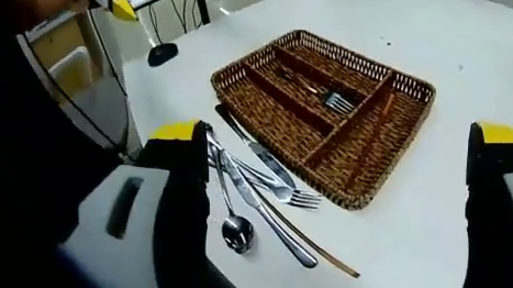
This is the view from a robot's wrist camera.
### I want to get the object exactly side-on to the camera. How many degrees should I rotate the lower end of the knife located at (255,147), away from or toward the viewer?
turn it away from the viewer by 34 degrees

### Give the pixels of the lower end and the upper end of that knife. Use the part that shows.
(298,186) and (216,105)

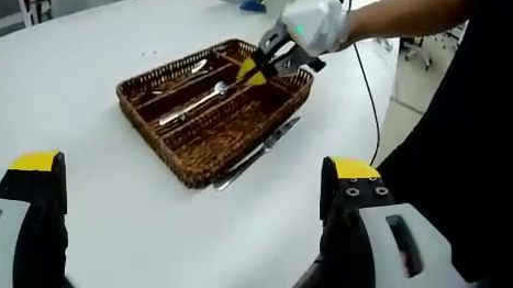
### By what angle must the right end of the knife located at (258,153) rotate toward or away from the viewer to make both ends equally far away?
turn it toward the viewer by 36 degrees

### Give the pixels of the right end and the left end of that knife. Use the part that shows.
(297,115) and (215,188)

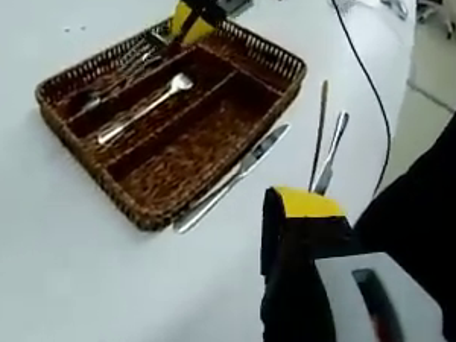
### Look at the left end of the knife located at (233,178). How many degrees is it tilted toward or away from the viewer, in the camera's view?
toward by 34 degrees

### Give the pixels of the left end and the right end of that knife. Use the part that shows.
(175,230) and (285,121)

